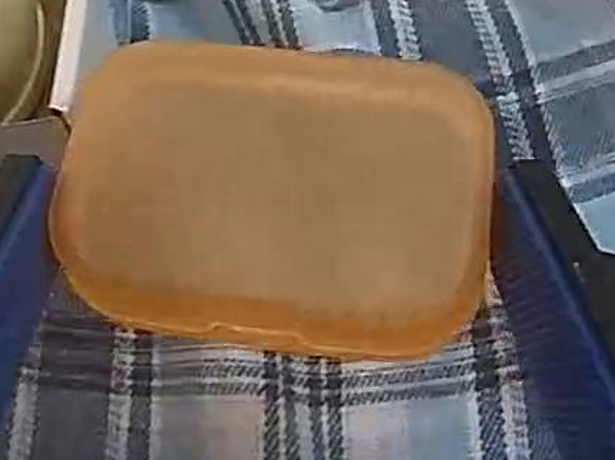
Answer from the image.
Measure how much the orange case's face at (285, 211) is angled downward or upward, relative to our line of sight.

Upward by 11 degrees

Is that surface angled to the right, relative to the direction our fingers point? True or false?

False

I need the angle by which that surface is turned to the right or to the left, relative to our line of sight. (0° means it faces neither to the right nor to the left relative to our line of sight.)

To the left by 5 degrees

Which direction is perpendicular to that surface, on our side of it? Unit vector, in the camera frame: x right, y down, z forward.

(-0.06, -0.18, -0.98)

